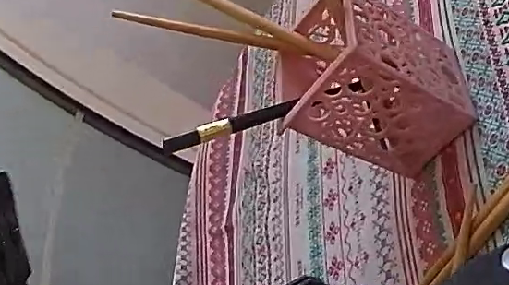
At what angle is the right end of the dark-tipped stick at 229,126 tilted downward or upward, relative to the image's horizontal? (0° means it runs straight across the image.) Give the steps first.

Ends: right 296,104; left 162,147
Result: up by 18 degrees

